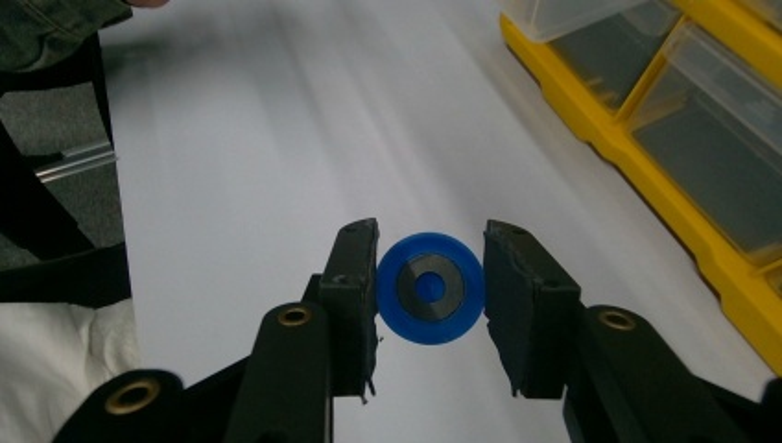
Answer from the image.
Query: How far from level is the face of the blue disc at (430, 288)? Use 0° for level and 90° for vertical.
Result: 20 degrees
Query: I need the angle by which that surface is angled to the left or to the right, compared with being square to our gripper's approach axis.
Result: 4 degrees left
